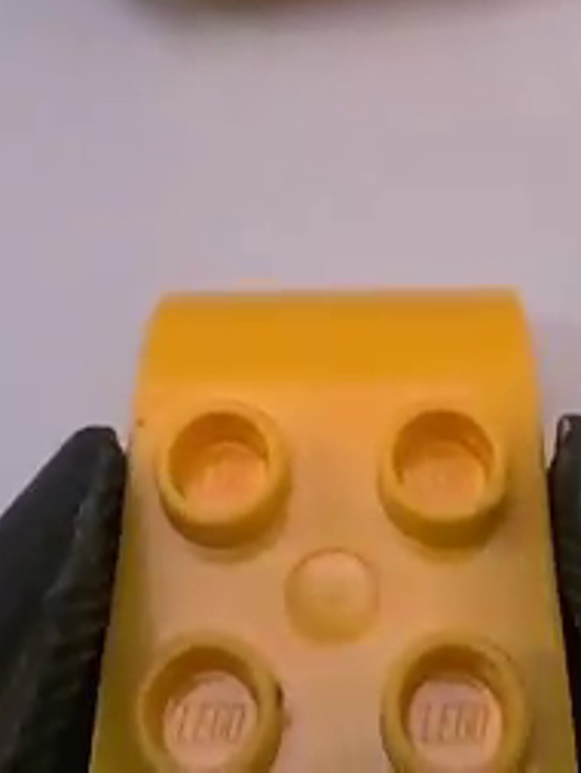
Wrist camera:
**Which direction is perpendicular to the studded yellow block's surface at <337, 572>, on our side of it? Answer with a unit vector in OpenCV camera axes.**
[-0.08, -0.42, -0.91]

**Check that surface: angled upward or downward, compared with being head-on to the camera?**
Up.

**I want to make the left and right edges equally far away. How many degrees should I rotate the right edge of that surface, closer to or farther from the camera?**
Turn it 3° farther from the camera.

